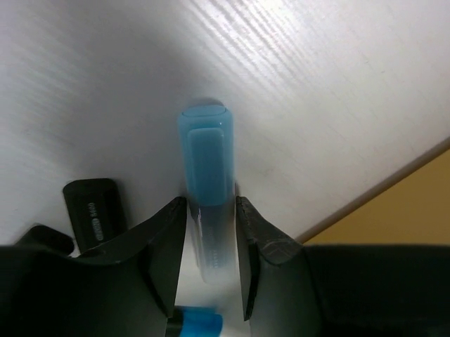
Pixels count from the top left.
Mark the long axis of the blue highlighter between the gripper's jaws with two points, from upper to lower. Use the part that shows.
(204, 105) and (218, 283)

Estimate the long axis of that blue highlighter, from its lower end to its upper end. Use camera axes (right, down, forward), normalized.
x=-0.03, y=-0.81, z=-0.59

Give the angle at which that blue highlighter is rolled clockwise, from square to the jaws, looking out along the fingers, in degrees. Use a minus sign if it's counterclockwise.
-2

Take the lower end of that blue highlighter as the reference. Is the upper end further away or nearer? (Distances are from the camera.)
nearer

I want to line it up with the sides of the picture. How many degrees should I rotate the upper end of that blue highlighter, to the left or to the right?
turn it 5° right

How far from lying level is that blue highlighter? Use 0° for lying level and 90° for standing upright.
1°

